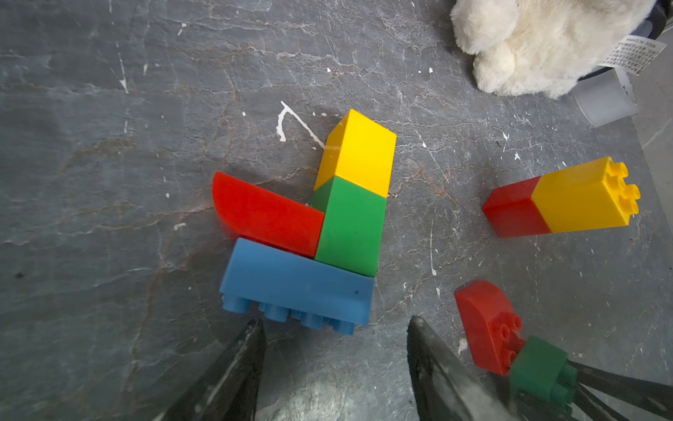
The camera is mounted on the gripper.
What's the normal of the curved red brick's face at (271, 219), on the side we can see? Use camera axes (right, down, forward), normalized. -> (0.43, -0.17, -0.89)
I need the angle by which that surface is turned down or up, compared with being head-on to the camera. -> 8 degrees up.
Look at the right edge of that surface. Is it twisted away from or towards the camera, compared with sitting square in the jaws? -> Away from the camera.
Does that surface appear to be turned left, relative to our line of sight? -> No.
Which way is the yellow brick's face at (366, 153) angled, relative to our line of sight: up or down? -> Up.
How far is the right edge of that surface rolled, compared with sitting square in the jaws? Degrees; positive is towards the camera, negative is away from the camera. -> -25
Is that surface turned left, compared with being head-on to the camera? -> No.
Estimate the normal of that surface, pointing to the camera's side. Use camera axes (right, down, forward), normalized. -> (0.42, -0.17, -0.89)
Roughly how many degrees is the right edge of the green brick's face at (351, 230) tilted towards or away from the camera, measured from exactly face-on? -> 29 degrees away from the camera.
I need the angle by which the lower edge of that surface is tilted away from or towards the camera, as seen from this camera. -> 8 degrees towards the camera.
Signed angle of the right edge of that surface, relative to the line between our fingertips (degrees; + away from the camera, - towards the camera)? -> 25
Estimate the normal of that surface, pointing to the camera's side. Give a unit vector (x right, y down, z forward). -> (0.43, -0.19, -0.88)
